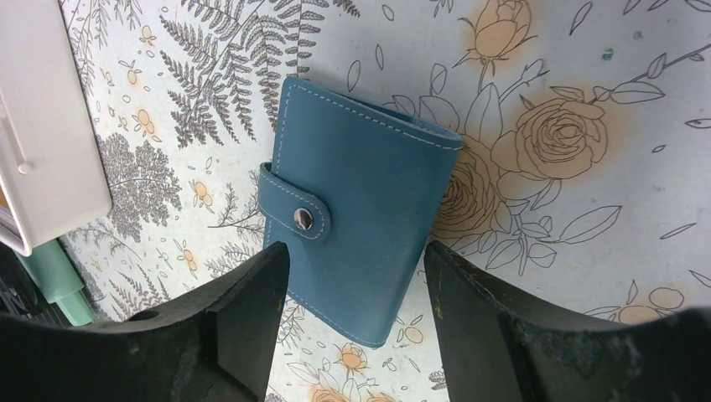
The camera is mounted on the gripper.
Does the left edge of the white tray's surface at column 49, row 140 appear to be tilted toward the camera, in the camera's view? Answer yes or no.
yes

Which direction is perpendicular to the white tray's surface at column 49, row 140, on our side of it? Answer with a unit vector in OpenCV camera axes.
(0.91, 0.17, -0.37)

